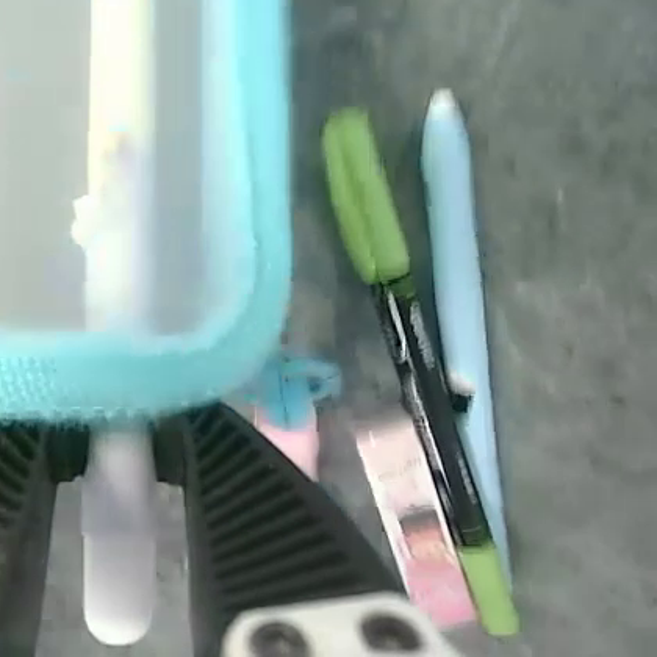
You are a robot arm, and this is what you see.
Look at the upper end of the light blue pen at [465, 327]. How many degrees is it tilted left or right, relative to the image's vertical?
Left by 8 degrees.
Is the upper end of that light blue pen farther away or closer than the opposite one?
Closer.
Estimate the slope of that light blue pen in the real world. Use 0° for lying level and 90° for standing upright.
5 degrees.
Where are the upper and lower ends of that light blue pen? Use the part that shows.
[433, 91] and [500, 582]
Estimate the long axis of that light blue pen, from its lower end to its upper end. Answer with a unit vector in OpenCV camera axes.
(-0.14, -0.97, -0.18)
